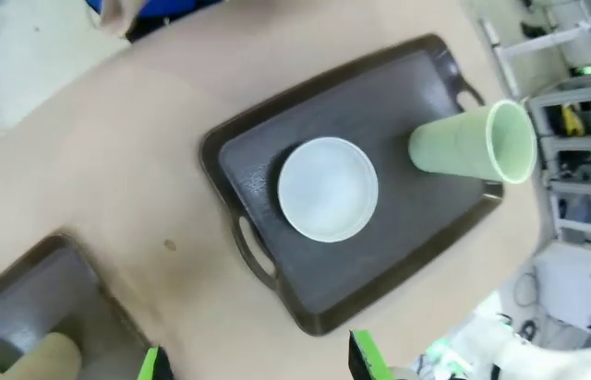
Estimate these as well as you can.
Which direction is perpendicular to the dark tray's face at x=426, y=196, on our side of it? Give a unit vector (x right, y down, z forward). x=0.25, y=0.02, z=-0.97
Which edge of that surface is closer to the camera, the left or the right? Left.
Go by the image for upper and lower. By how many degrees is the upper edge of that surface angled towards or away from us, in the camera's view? Towards by 4 degrees.
